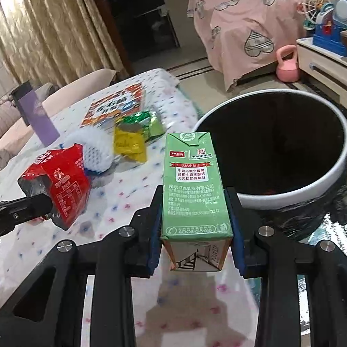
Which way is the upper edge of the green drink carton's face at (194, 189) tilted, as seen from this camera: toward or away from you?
Away.

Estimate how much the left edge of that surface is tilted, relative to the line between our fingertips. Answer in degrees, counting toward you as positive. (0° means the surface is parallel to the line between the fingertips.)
5

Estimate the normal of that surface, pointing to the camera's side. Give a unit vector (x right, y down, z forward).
(0.04, -0.73, -0.69)

